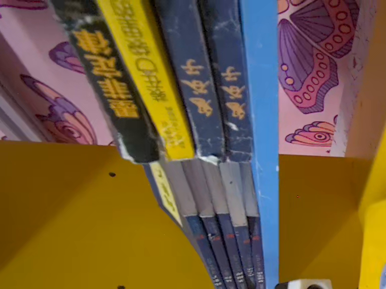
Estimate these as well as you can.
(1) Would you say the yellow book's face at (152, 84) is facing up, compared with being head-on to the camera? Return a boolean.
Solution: False
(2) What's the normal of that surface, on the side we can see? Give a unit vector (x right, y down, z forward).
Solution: x=-0.05, y=0.80, z=-0.60
